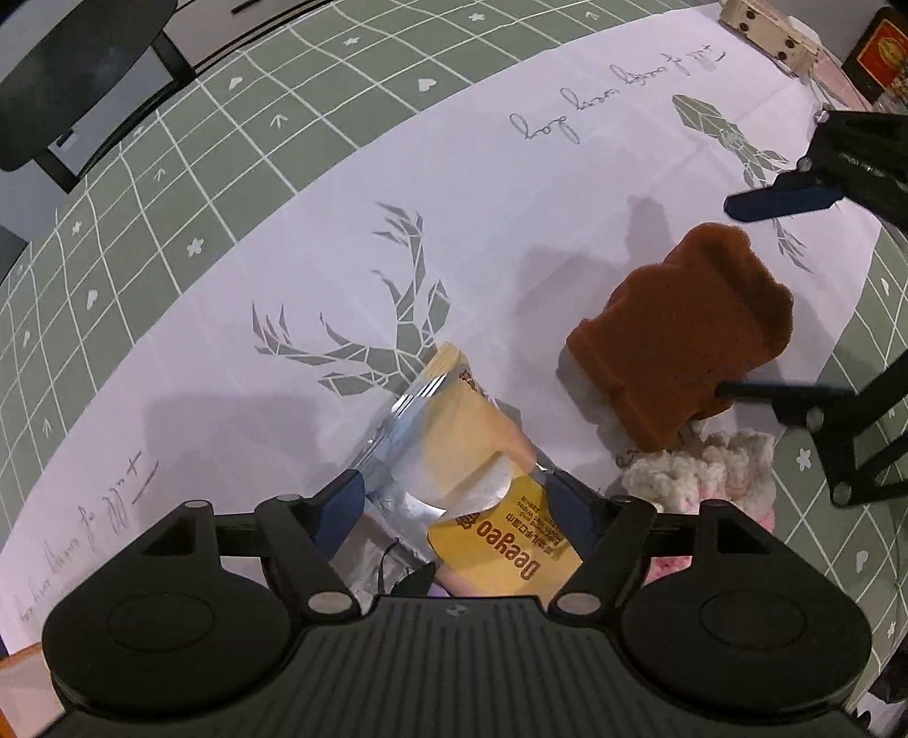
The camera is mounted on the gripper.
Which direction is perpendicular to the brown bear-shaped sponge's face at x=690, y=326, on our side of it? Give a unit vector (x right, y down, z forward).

(-0.04, -0.25, -0.97)

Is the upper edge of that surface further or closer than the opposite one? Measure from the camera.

Further.

